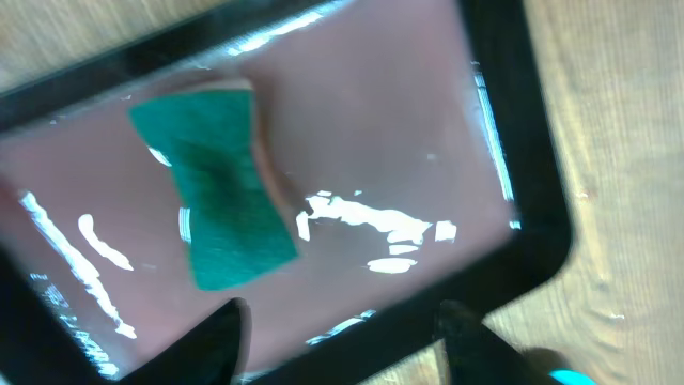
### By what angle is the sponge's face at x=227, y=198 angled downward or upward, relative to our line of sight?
11 deg down.

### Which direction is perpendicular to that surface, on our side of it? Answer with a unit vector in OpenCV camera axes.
[0.30, 0.18, -0.94]

